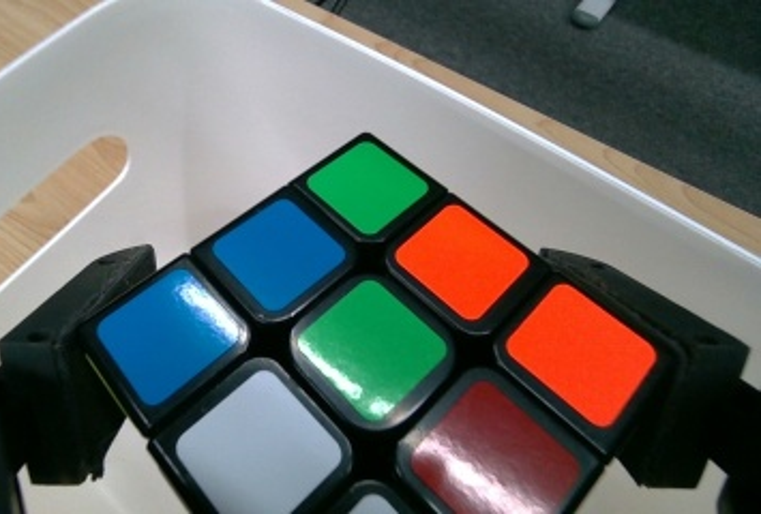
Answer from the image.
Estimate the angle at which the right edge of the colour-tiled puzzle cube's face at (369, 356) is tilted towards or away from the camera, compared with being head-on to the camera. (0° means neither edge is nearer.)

6 degrees away from the camera

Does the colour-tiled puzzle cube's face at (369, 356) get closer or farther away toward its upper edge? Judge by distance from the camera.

farther away

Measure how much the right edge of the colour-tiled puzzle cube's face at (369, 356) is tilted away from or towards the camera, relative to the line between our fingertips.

1 degree towards the camera

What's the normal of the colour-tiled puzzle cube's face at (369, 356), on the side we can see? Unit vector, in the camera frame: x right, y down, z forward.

(0.12, -0.48, -0.87)

